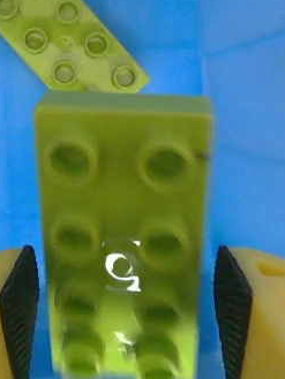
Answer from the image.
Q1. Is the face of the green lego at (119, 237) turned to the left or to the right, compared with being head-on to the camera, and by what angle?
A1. to the left by 5 deg

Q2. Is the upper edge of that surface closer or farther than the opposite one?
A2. closer

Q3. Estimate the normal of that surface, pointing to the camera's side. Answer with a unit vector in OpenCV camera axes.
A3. (-0.03, 0.51, -0.86)

